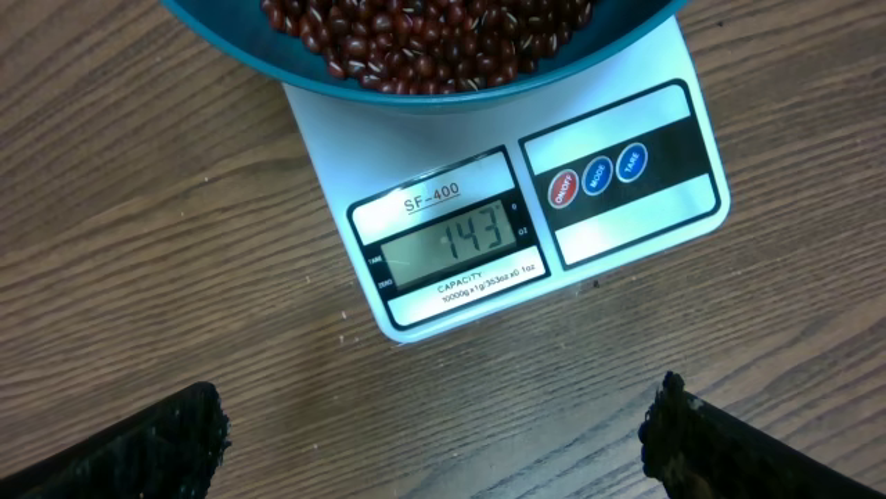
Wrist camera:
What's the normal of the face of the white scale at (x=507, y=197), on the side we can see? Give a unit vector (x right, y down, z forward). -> x=-0.01, y=0.13, z=-0.99
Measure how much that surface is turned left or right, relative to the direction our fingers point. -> 0°
